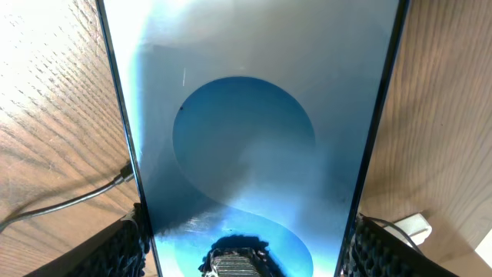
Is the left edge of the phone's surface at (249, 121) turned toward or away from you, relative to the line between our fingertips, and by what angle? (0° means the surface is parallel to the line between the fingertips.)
1° away
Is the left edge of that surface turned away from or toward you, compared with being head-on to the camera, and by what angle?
1° away
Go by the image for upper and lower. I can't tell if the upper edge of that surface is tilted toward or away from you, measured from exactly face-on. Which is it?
toward
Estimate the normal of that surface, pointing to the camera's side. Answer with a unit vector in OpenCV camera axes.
x=-0.04, y=0.38, z=-0.92
